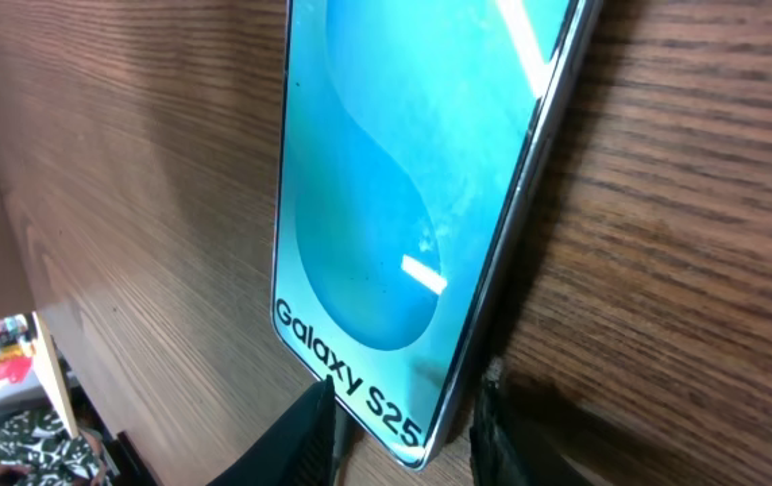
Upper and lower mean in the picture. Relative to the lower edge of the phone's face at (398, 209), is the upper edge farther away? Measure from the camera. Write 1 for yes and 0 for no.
0
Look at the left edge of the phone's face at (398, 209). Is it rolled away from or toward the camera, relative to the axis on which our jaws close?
Away.
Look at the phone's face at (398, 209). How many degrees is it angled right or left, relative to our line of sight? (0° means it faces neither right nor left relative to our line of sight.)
43° left.
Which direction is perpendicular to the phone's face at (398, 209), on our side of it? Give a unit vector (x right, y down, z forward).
(-0.69, 0.26, -0.67)
